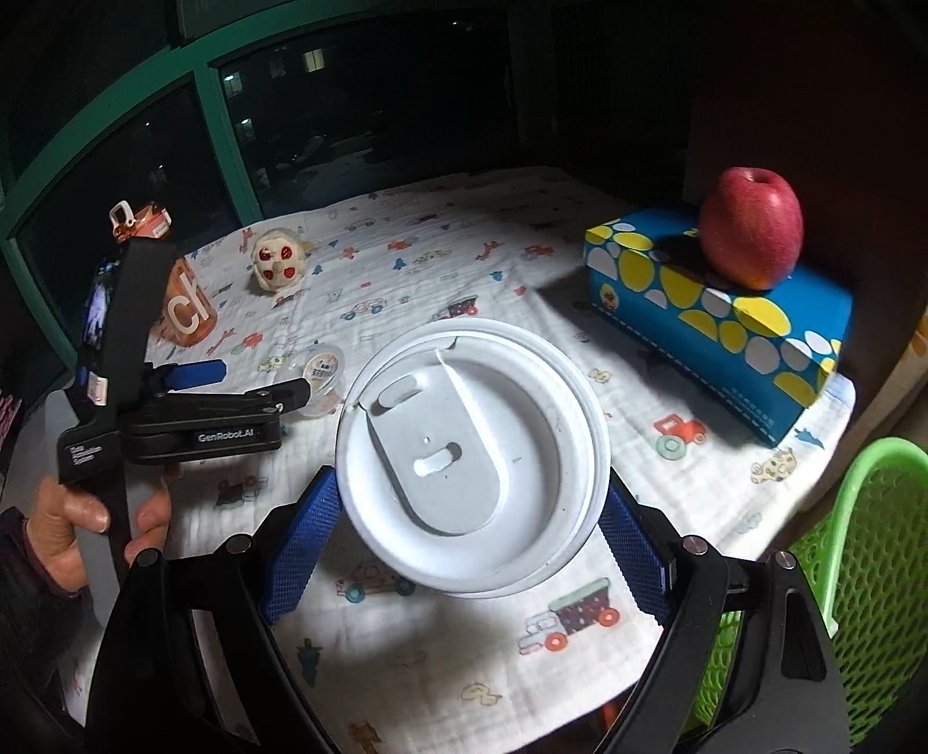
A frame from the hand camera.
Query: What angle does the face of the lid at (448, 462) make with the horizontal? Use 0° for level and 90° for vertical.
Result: 33°
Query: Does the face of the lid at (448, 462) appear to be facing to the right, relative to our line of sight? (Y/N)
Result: N
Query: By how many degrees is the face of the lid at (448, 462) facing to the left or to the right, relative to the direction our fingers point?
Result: to the left by 14°
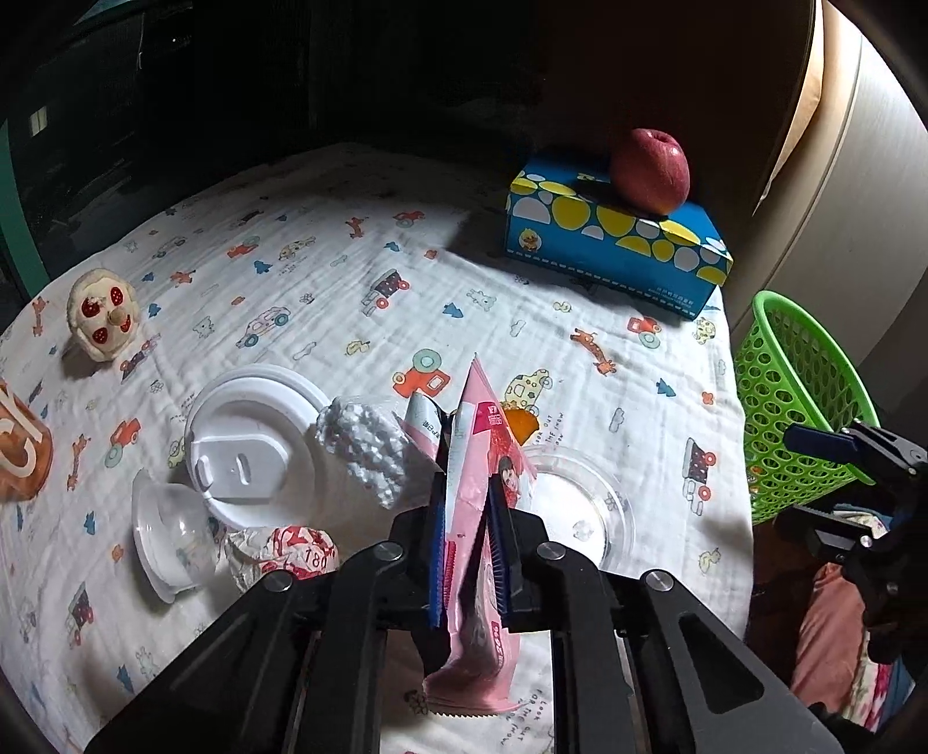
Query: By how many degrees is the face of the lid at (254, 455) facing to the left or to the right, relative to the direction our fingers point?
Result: to the right by 18°
